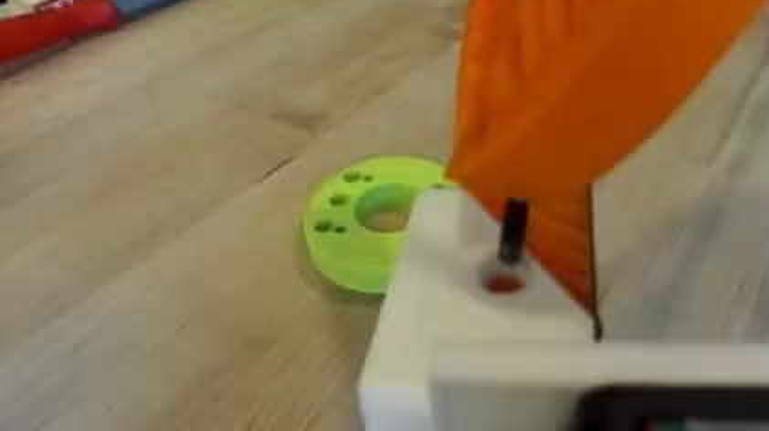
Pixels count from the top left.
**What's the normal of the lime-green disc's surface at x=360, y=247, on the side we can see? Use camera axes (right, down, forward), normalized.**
x=-0.10, y=-0.71, z=-0.70

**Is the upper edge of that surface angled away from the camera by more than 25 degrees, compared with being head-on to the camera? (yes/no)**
yes

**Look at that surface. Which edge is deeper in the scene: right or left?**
left

